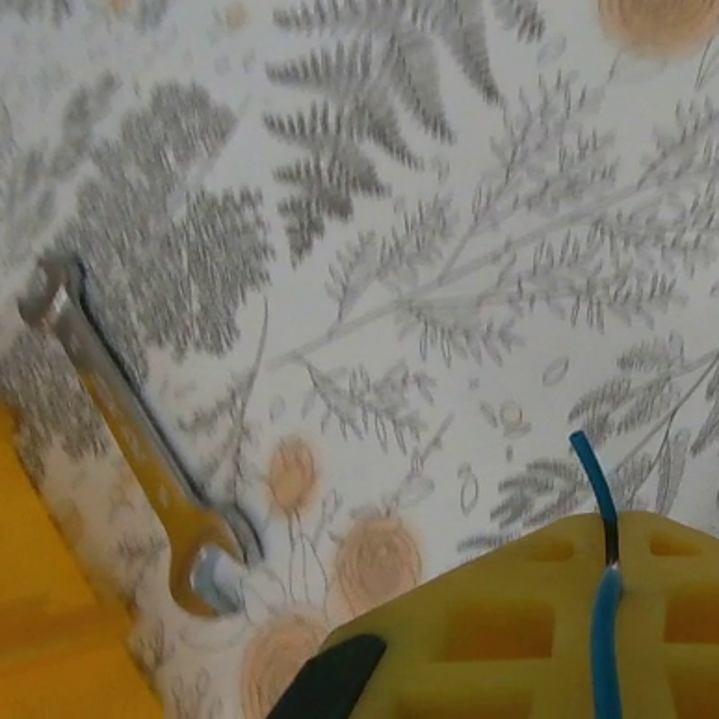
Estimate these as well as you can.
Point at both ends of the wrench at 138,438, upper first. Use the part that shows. 31,261 and 241,606
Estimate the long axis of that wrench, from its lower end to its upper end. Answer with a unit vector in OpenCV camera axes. x=-0.54, y=-0.67, z=0.50
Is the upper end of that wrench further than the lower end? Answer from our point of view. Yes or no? Yes.
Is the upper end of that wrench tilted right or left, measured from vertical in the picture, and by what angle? Left by 31 degrees.
